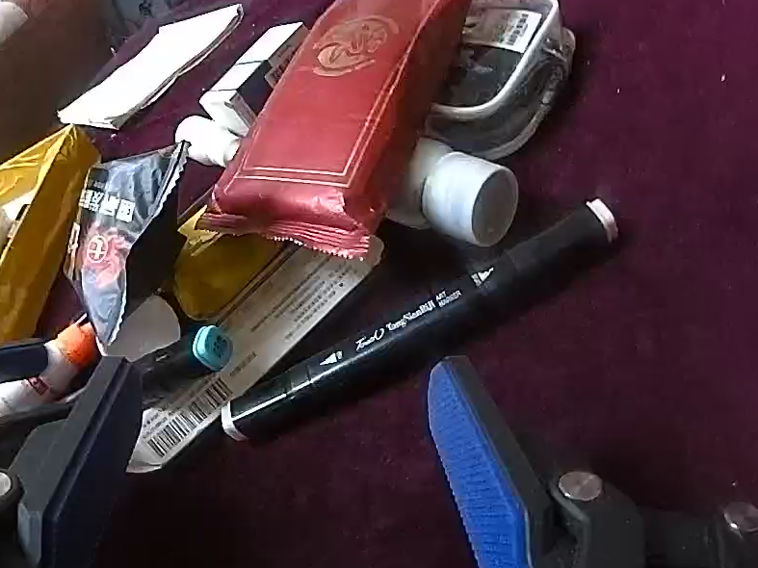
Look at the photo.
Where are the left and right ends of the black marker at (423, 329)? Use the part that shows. (223, 429) and (614, 214)
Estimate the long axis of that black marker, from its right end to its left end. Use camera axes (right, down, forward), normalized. (-0.87, 0.48, 0.10)
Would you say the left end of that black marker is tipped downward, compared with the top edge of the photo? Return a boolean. True
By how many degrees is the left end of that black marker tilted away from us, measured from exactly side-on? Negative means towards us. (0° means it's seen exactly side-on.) 5
